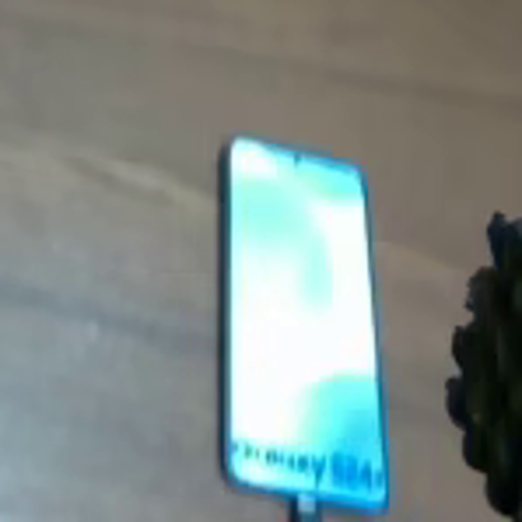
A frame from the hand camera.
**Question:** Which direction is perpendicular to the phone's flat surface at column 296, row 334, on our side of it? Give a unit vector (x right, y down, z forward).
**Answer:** (0.47, -0.30, -0.83)

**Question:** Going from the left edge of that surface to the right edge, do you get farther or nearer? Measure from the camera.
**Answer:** farther

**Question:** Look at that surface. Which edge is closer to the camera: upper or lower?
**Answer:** lower

